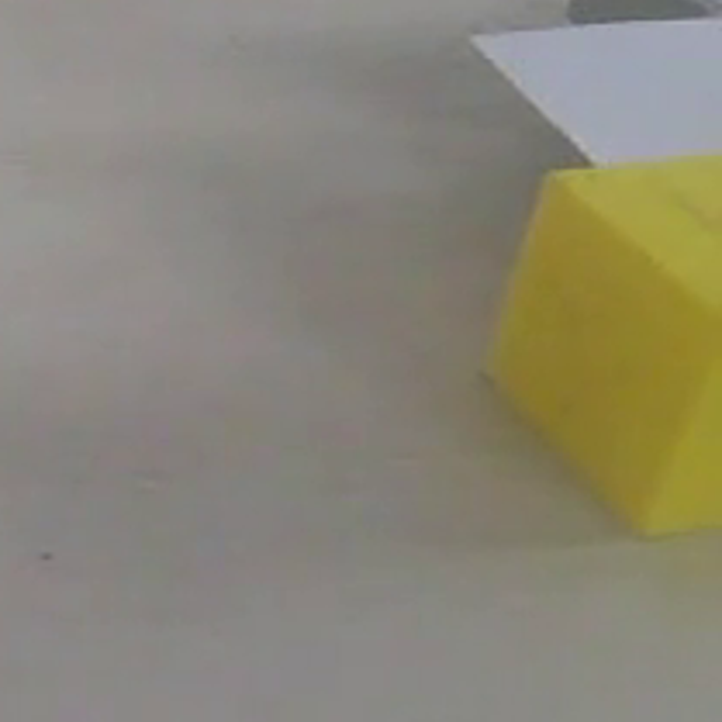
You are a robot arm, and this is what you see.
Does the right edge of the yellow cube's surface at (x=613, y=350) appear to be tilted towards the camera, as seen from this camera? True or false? True
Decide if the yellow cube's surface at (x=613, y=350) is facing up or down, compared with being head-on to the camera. Down
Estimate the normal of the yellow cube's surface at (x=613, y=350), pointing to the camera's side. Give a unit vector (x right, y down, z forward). (-0.85, 0.16, -0.51)
